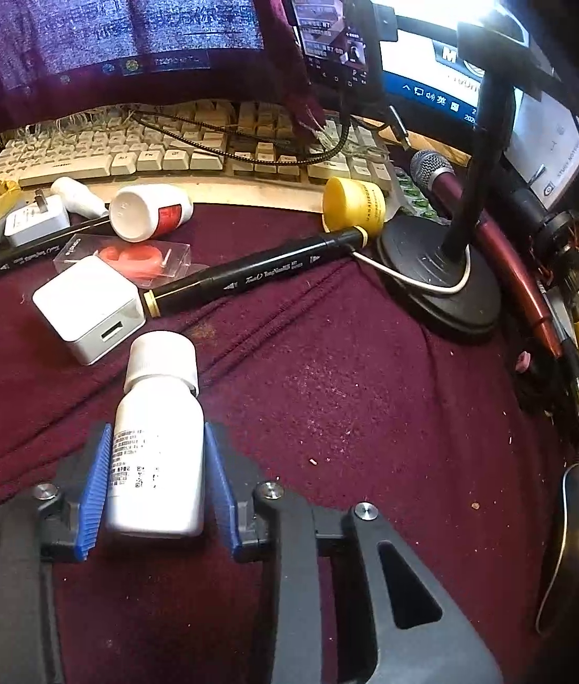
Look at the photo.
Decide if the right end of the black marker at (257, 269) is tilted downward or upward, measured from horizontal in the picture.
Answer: up
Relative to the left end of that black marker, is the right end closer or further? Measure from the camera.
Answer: further
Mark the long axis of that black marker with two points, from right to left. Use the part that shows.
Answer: (367, 236) and (146, 307)
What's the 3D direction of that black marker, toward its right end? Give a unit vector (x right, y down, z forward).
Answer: (0.87, -0.33, 0.35)
